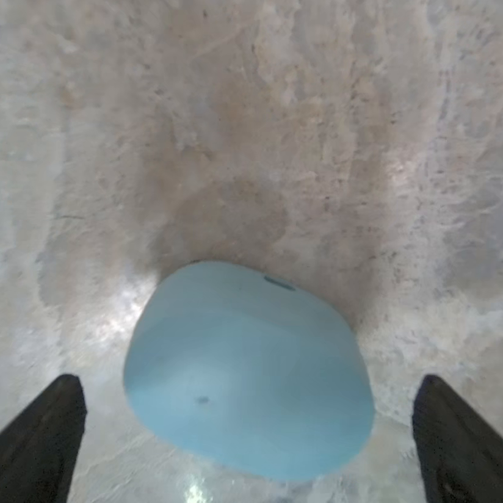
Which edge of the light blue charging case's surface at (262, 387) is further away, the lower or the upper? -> Lower
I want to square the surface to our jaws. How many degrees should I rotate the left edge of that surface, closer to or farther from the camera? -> Turn it closer to the camera by 2°
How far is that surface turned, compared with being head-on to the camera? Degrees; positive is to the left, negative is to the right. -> -1
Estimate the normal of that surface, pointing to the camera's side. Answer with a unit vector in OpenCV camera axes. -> x=-0.01, y=0.44, z=-0.90
